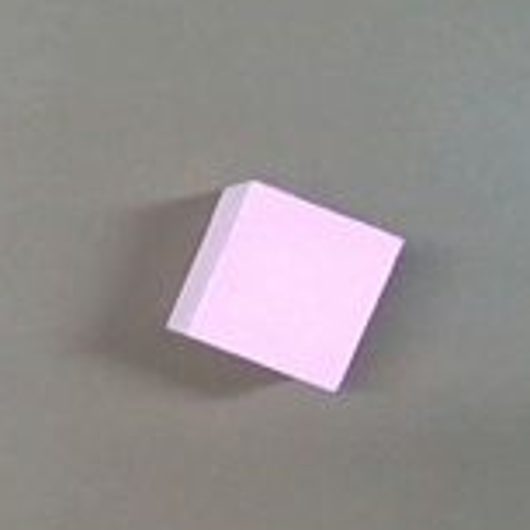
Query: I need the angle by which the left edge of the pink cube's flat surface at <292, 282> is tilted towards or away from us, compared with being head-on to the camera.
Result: 12 deg towards
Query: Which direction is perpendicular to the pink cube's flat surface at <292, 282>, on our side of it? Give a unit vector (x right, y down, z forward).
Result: [0.18, -0.01, -0.98]
